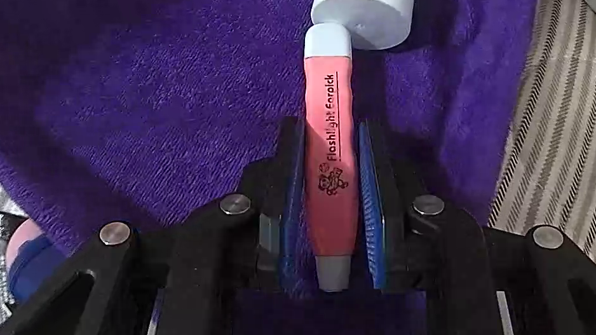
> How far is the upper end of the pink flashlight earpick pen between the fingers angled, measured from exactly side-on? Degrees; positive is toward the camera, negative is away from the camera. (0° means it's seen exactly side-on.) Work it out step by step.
Ends: upper (325, 23); lower (335, 290)
Axis, lower to upper (right, down, forward): [-0.02, -1.00, 0.08]
Result: -7
